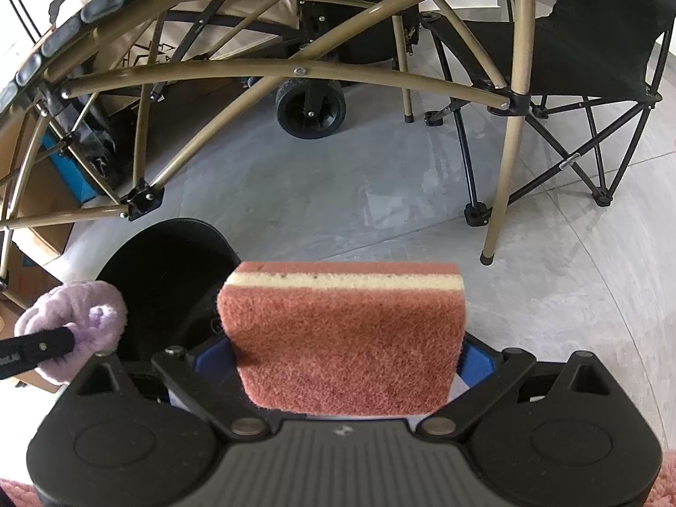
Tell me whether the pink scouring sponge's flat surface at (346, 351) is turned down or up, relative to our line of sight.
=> Down.
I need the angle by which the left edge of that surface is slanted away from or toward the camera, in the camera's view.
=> 7° away.
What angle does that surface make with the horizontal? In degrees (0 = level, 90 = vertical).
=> 51°.
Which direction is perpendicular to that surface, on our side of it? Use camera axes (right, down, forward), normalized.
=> (-0.12, 0.32, -0.94)
